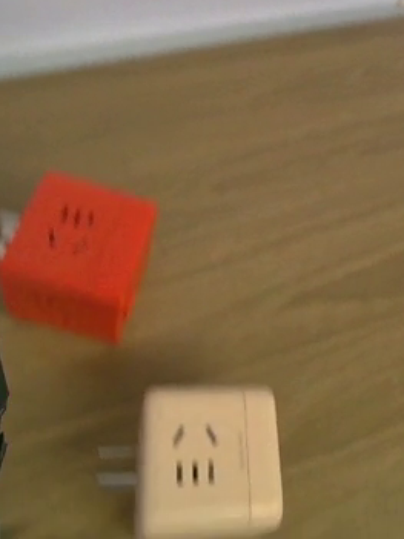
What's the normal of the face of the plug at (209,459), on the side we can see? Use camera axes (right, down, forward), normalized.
[0.14, -0.45, -0.88]
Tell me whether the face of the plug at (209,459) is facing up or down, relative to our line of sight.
up
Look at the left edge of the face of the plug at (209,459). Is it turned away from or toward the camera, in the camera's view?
toward the camera
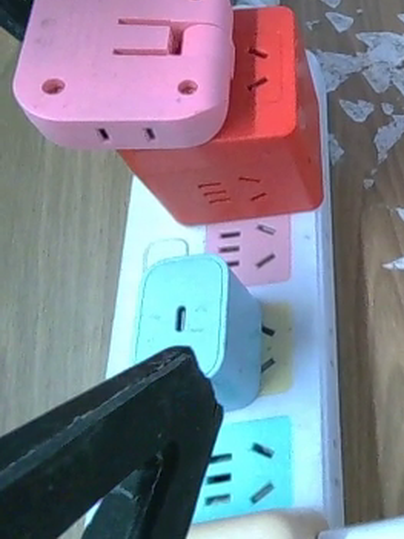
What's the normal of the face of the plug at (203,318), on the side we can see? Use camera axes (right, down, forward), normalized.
[-0.36, -0.37, -0.86]
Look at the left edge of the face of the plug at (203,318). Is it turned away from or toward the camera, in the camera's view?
away from the camera
